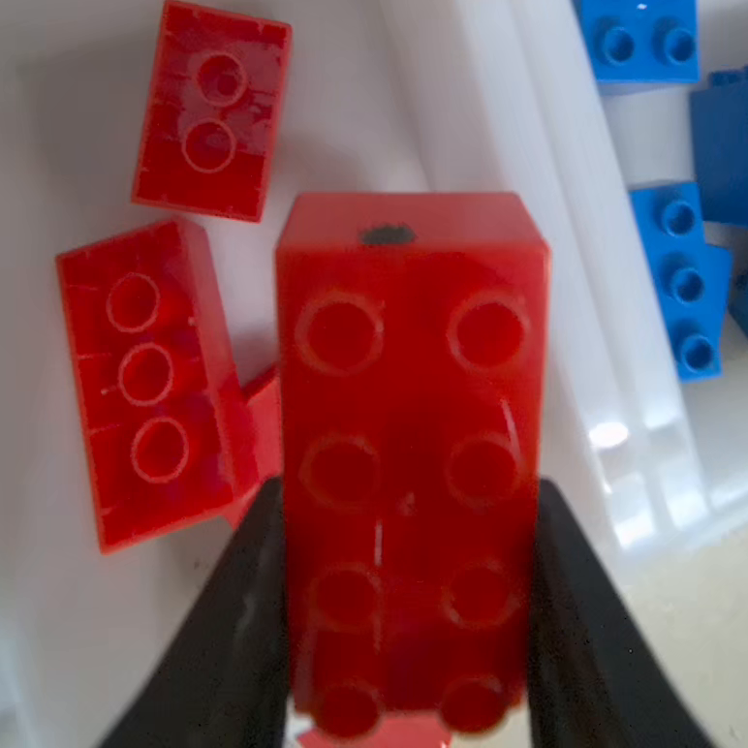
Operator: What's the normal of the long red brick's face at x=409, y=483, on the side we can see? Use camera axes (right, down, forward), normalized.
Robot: [-0.03, 0.44, -0.90]
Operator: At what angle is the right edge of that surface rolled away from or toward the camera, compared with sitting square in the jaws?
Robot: Away from the camera by 1°
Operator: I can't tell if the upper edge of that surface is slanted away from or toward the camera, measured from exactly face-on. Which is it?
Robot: Toward the camera
